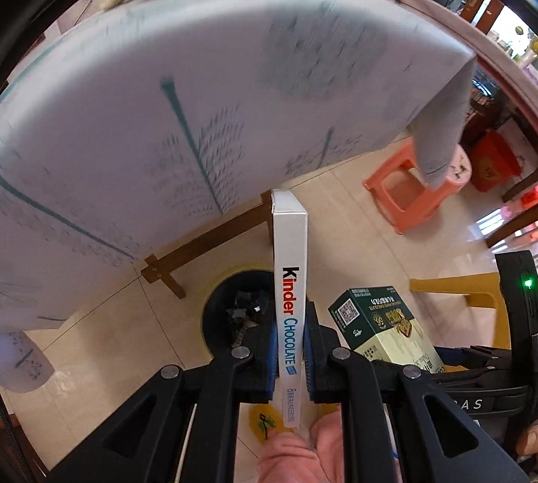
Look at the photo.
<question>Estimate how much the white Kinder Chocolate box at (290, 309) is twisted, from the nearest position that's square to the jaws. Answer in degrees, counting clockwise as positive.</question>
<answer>-2</answer>
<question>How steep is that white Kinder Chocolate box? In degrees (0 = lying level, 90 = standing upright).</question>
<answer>37 degrees</answer>
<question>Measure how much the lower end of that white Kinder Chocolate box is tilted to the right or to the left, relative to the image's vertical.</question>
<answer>0 degrees</answer>
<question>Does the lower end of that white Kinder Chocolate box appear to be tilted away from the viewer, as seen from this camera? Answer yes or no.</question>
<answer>yes</answer>
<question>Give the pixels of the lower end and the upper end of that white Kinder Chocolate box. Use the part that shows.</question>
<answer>(291, 428) and (289, 189)</answer>
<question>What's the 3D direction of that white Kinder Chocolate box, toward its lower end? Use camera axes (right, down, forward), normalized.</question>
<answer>x=0.04, y=0.95, z=0.32</answer>
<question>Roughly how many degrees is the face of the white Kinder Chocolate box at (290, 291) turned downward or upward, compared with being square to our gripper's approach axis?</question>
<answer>down by 6 degrees</answer>
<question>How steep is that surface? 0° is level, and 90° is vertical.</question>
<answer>37 degrees</answer>
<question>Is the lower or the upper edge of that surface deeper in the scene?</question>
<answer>lower</answer>
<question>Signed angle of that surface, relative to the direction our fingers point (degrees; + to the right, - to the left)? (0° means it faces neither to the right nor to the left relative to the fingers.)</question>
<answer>6</answer>
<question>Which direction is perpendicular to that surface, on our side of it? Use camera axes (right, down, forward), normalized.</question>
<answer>x=0.05, y=0.32, z=-0.95</answer>
